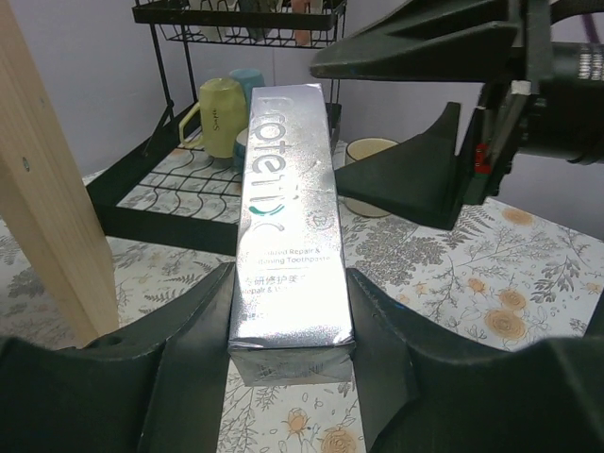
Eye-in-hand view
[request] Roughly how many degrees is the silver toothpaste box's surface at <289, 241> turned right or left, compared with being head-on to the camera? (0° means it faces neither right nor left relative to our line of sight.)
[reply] 4 degrees left
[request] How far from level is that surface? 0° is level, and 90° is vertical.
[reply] 10 degrees
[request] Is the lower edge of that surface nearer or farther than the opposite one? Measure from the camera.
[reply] Nearer
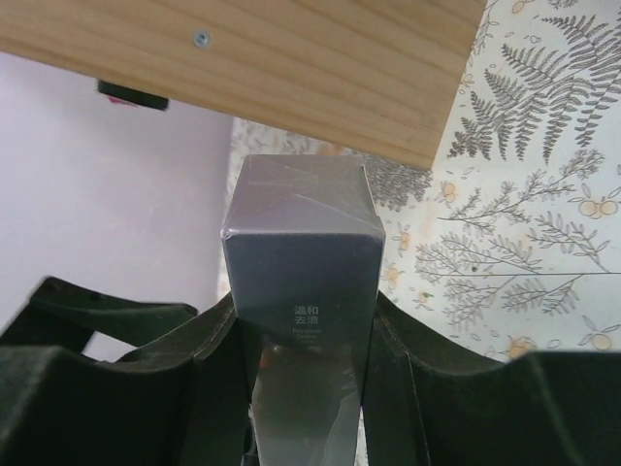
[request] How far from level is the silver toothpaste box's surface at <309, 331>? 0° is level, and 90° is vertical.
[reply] 69 degrees
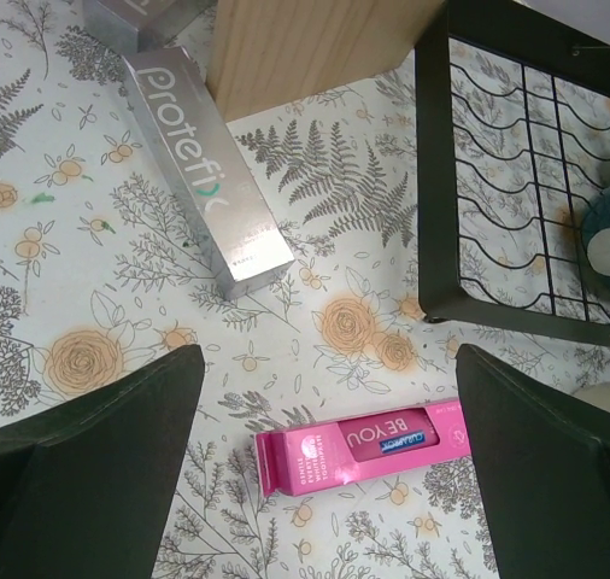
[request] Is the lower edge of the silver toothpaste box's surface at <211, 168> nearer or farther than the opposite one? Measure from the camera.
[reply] Nearer
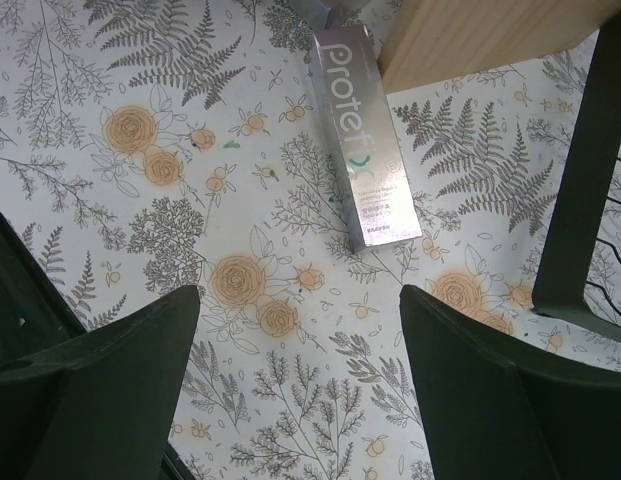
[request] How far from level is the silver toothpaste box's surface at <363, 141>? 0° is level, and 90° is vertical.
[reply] 1 degree
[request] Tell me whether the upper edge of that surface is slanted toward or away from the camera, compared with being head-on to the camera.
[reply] Away from the camera
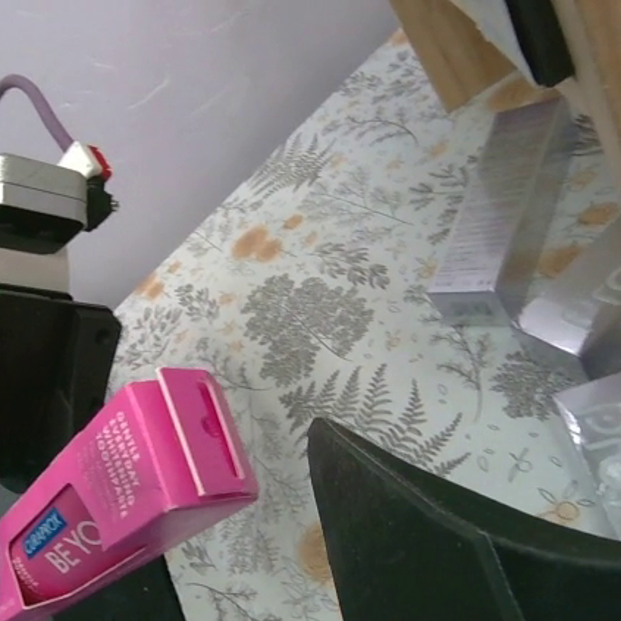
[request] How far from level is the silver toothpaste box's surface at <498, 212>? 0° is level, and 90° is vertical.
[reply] 0 degrees
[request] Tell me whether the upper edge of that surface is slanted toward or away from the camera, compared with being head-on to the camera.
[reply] Away from the camera
